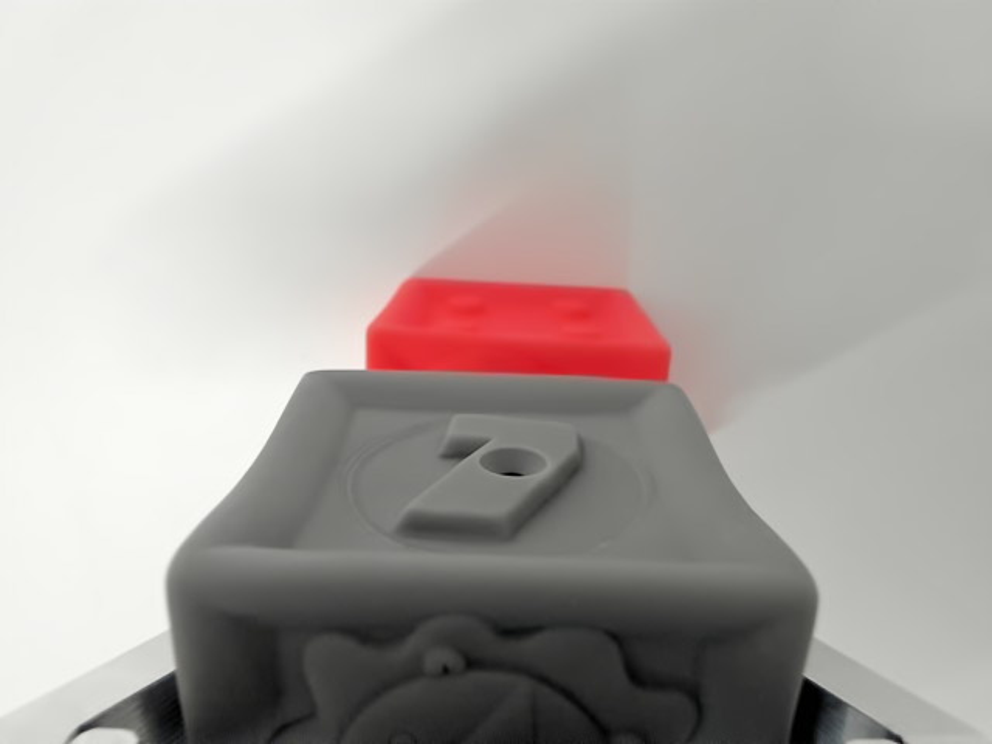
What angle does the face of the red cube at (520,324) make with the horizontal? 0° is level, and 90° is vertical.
90 degrees
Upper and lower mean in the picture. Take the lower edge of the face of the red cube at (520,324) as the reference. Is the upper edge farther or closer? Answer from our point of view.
Farther
